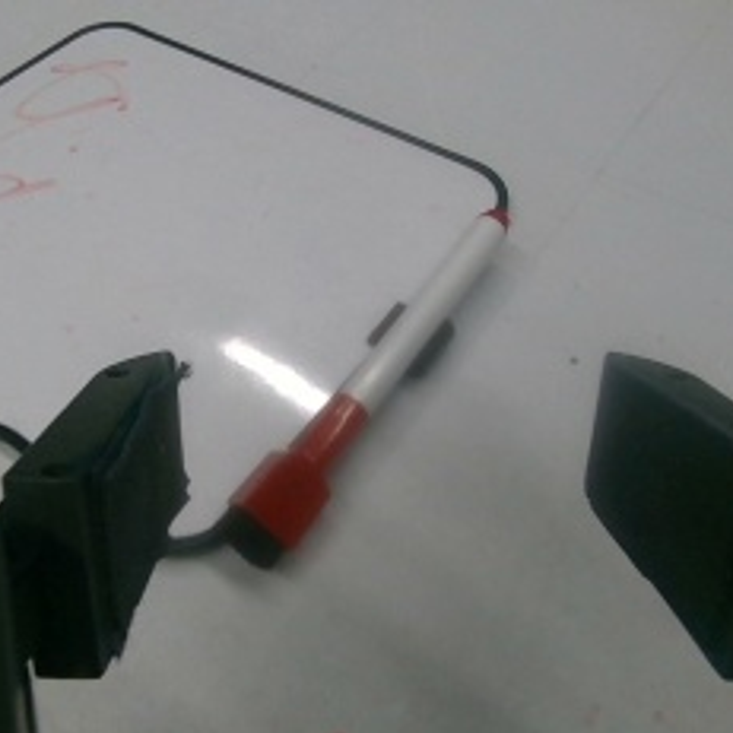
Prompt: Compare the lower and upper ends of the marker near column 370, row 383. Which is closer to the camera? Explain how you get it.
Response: Ends: upper column 504, row 212; lower column 238, row 552
Axis, lower to upper (right, down, forward): x=0.54, y=-0.68, z=0.50
Result: the lower end

